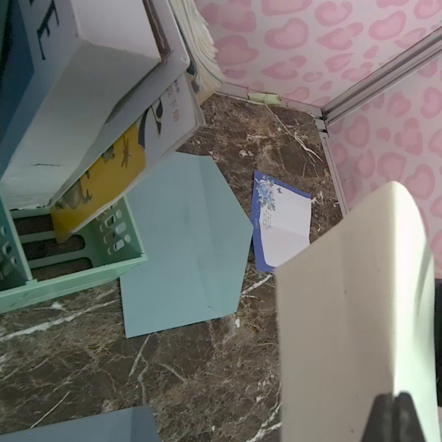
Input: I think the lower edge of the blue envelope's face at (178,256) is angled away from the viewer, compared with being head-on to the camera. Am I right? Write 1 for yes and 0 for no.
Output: 0
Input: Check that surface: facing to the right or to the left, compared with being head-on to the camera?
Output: right
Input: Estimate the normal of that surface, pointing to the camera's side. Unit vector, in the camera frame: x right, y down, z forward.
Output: [0.49, -0.31, -0.81]
